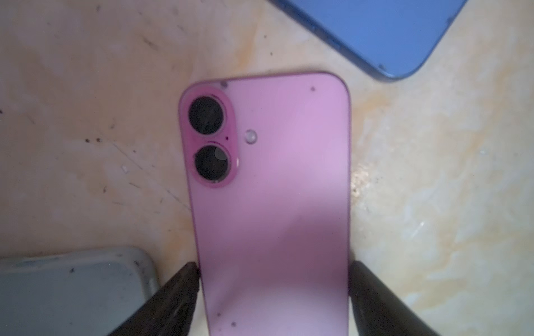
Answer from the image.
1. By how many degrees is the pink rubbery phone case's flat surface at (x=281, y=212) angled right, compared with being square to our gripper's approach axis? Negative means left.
-2
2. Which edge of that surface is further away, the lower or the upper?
The lower edge.
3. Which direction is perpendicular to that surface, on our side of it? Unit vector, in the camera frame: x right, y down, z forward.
(-0.06, 0.18, -0.98)
